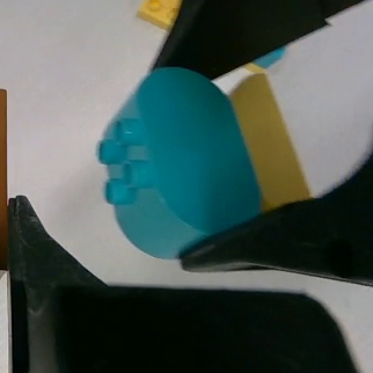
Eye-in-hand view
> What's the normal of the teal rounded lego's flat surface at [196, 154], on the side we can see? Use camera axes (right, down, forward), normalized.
[0.48, -0.36, -0.80]
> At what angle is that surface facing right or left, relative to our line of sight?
33° right.
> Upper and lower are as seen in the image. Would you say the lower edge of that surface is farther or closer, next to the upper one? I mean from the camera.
Closer.
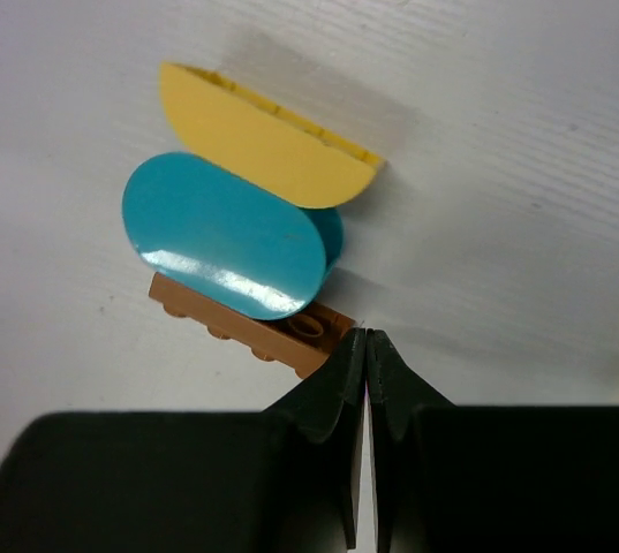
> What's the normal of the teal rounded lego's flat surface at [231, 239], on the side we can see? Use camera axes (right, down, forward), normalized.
[-0.23, 0.32, -0.92]
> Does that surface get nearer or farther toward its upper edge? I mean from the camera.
Nearer.
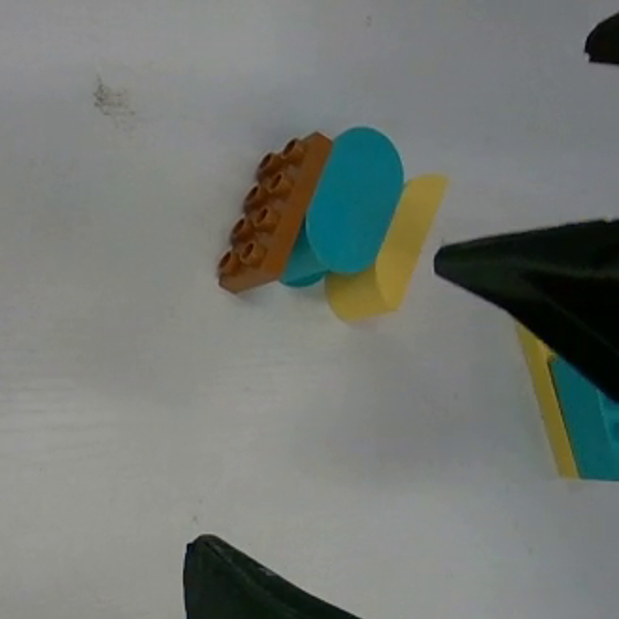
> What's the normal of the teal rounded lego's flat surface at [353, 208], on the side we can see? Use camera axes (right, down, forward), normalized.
[0.60, -0.13, -0.79]
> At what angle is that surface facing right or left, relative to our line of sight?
41° right.
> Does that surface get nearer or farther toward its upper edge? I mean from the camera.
Farther.
